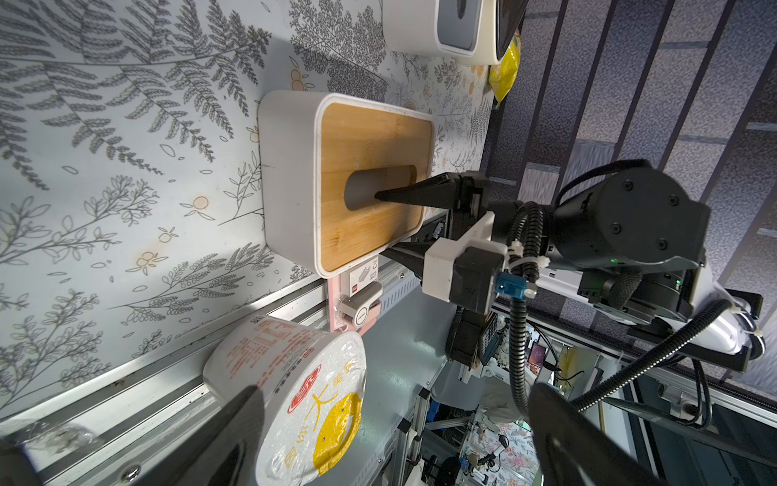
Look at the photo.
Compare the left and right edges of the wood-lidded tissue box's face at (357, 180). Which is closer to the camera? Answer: The left edge.
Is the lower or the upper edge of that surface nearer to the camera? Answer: The upper edge.
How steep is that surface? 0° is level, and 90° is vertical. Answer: 1°.
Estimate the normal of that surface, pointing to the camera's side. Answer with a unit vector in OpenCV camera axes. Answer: [0.84, 0.28, -0.47]
